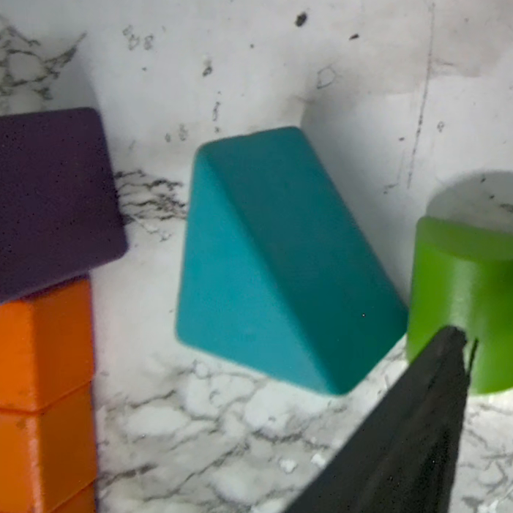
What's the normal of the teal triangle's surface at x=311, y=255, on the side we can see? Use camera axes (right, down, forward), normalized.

[0.53, -0.41, -0.75]

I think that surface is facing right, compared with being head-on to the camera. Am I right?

Yes

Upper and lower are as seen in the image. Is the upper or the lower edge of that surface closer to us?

Lower

